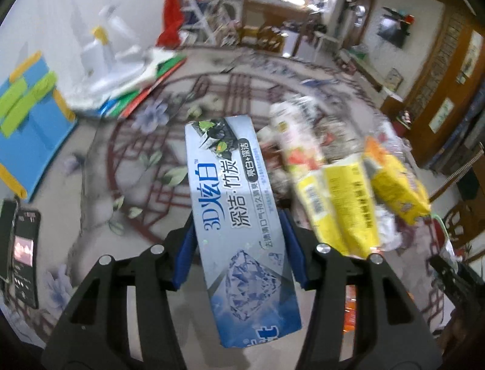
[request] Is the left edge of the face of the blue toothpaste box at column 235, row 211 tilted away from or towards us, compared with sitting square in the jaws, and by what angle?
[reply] 8° towards
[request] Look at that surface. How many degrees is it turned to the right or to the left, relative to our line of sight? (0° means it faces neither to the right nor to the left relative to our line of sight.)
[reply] 7° right
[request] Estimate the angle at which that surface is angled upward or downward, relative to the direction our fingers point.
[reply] 39° up
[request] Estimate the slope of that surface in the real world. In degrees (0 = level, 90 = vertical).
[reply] 14°
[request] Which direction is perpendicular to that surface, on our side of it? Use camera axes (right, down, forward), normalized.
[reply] x=0.16, y=-0.30, z=-0.94
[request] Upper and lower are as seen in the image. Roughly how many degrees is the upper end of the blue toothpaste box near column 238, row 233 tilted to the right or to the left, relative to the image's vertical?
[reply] 11° left
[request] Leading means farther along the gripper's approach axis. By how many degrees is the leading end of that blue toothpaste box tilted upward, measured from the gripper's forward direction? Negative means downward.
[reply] 51
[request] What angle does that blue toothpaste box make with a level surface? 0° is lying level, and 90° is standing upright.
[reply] 12°
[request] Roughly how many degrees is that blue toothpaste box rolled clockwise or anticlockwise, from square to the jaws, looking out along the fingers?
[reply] 13° anticlockwise
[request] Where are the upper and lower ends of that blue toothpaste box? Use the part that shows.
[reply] column 219, row 117 and column 261, row 344
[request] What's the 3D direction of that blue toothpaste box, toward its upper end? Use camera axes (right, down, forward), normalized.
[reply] x=-0.18, y=-0.94, z=0.29
